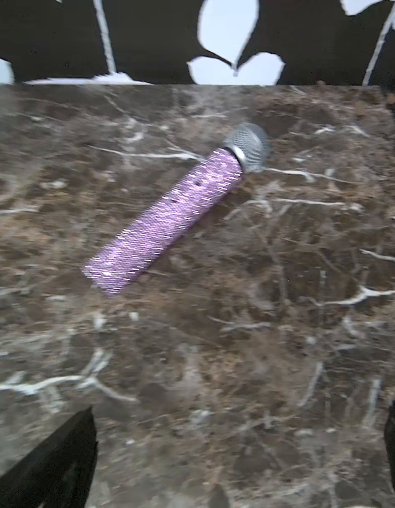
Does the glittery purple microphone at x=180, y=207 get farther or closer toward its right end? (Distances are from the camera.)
Farther
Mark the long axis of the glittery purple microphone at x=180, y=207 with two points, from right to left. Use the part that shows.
x=263, y=130 and x=96, y=286
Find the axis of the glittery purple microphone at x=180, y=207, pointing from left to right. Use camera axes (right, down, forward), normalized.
x=0.69, y=-0.67, z=0.27
